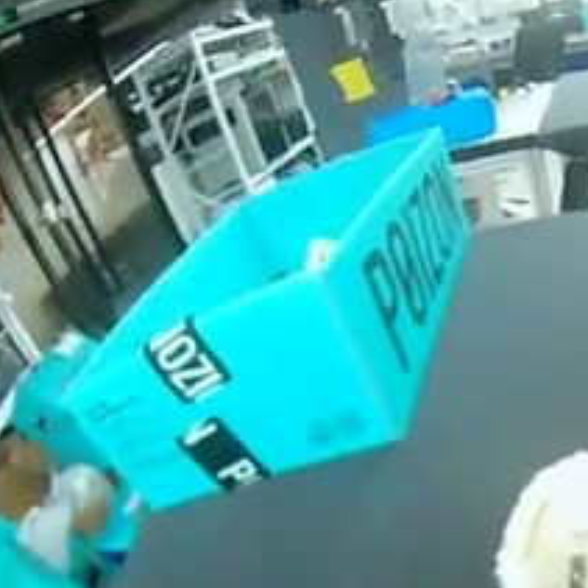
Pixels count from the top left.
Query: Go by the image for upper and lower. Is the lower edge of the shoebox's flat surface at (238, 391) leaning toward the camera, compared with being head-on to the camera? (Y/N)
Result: N
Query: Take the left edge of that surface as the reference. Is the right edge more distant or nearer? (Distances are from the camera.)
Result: nearer
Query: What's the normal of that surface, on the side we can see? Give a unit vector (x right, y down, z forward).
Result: x=-0.29, y=0.48, z=-0.82
